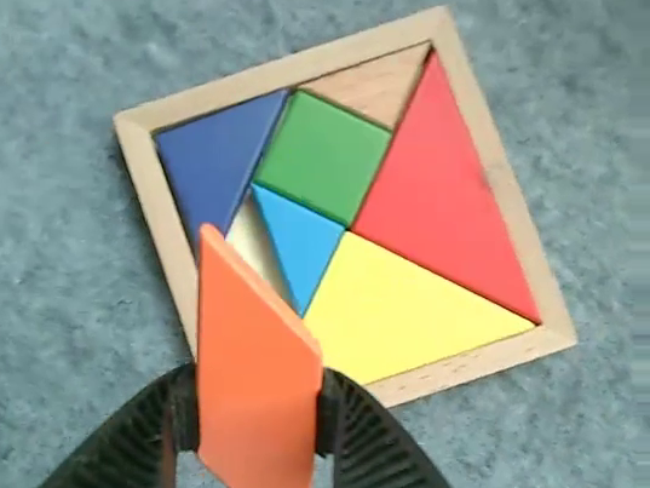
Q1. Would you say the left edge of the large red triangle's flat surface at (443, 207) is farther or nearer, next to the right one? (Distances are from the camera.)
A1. Nearer

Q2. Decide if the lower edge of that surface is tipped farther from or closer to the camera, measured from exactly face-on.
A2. Closer to the camera

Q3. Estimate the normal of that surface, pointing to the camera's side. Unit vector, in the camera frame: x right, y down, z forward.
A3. (0.11, -0.15, -0.98)

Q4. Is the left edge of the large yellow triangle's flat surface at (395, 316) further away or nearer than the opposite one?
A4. Nearer

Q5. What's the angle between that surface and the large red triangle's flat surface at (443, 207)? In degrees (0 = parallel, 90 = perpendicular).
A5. 1°

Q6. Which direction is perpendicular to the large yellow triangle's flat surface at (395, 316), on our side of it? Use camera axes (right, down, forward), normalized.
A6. (0.10, -0.14, -0.99)

